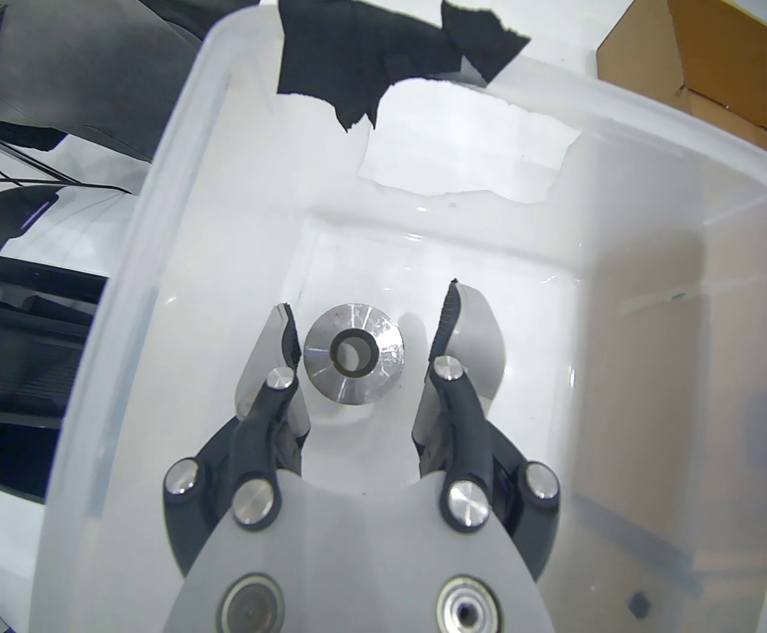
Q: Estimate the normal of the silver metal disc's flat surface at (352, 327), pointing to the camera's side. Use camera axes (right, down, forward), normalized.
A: x=0.03, y=-0.12, z=-0.99
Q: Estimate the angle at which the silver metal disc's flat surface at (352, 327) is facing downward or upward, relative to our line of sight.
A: upward by 5 deg
